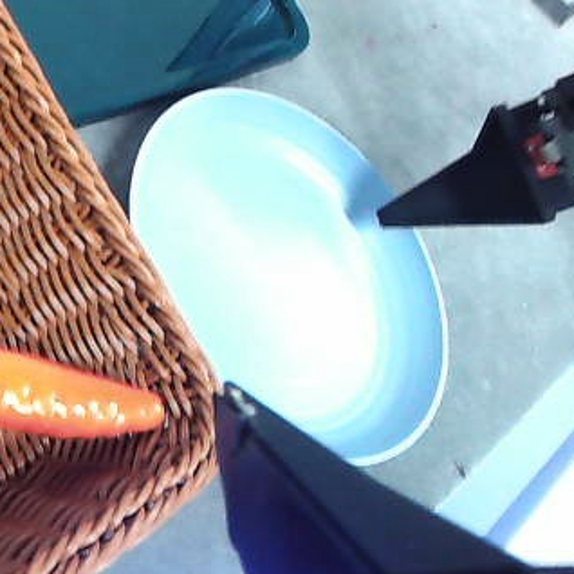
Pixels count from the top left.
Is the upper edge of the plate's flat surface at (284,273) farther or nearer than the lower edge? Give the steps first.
Normal (right, down, forward): (0.65, -0.37, -0.67)
Result: farther
